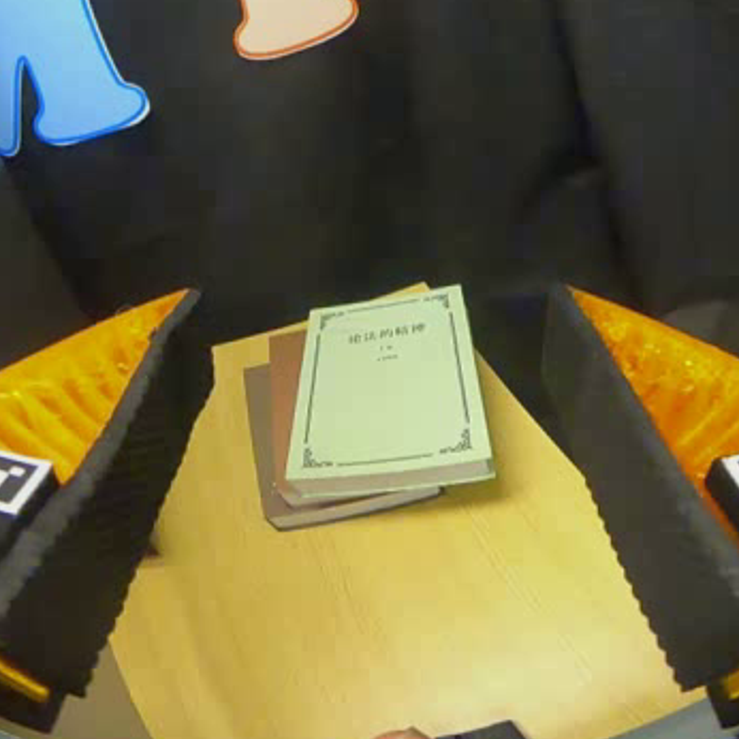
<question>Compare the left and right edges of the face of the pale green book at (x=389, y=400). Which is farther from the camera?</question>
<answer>The left edge.</answer>
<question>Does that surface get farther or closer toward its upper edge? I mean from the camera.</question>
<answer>Farther.</answer>
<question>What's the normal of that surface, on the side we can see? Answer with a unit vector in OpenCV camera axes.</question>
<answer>[-0.33, -0.64, -0.69]</answer>
